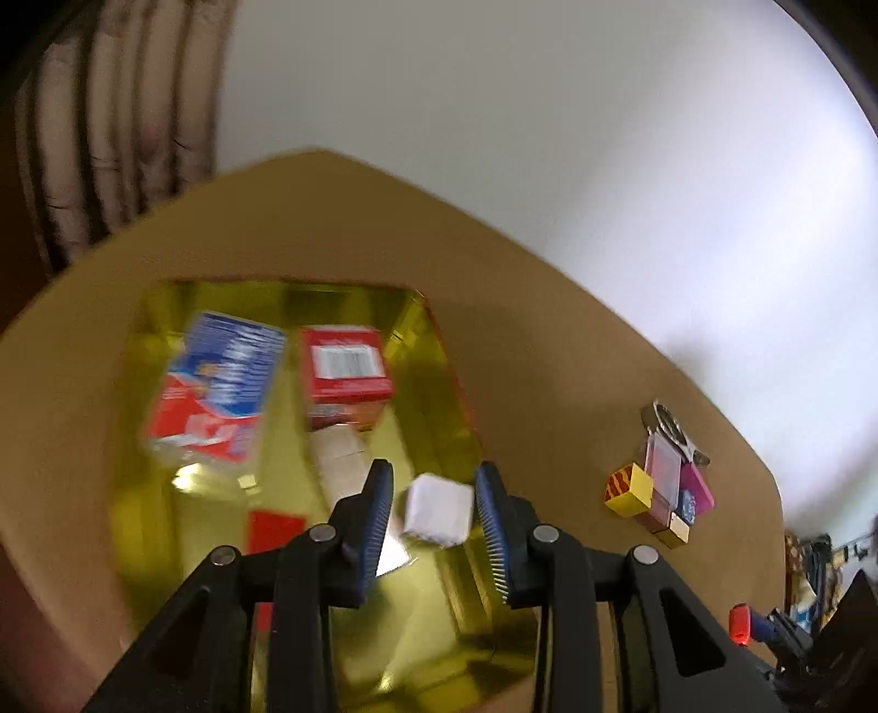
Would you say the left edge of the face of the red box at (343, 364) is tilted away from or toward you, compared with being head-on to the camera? Toward me.
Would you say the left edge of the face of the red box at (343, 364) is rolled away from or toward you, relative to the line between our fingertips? Toward me.
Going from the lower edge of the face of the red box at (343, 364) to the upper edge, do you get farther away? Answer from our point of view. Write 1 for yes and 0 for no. 1
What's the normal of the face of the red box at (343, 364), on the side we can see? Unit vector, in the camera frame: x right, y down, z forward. [0.40, -0.54, -0.74]
